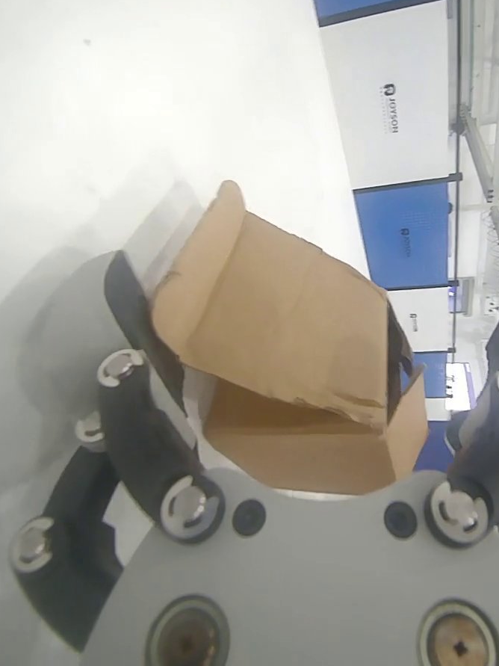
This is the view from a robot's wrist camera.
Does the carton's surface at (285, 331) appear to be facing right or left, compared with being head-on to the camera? Right
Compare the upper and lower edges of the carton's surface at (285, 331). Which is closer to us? The lower edge
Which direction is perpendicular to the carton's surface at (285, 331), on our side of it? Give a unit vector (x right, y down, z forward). [0.28, -0.44, -0.85]
